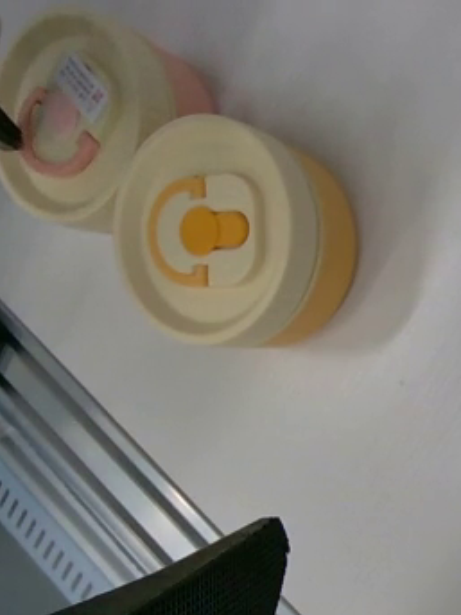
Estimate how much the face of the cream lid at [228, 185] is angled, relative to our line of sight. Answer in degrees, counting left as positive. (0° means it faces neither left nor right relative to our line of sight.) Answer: 40
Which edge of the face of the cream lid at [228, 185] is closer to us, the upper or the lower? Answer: lower
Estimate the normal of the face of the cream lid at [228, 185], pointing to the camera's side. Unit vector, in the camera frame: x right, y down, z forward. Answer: (-0.63, -0.07, -0.77)
